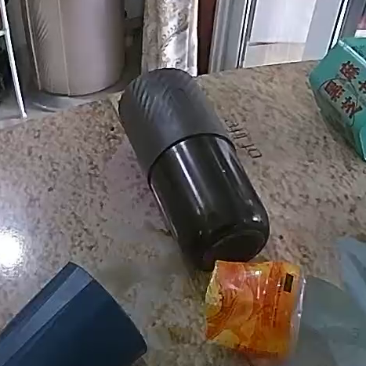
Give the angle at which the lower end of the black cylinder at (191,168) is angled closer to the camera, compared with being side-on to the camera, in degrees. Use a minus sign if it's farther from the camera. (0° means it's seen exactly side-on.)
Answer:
36
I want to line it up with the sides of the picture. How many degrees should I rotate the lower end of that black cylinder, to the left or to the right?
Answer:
turn it 24 degrees to the left
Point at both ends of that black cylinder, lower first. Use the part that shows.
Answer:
(234,266) and (146,72)
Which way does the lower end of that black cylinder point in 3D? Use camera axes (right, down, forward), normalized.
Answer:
x=0.33, y=0.77, z=-0.54
